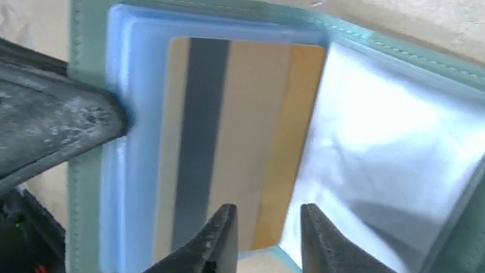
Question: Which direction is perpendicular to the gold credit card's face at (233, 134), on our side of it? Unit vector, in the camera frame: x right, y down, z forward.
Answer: (0.44, 0.40, -0.81)

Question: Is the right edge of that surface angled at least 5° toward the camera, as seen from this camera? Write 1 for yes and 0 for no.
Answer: 0

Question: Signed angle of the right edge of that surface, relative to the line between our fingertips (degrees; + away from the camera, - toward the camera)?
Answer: 29

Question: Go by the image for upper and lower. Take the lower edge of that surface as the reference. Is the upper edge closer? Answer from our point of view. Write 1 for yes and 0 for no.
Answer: 1

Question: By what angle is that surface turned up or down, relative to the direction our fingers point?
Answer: Up by 20°

